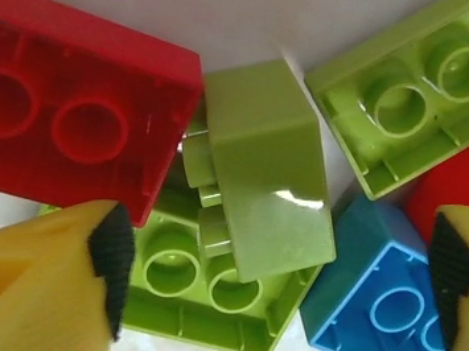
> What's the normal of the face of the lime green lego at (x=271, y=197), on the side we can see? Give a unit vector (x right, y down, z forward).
[0.06, 0.51, -0.86]
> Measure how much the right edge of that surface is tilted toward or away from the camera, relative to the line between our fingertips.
8° away from the camera
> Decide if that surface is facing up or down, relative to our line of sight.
Down
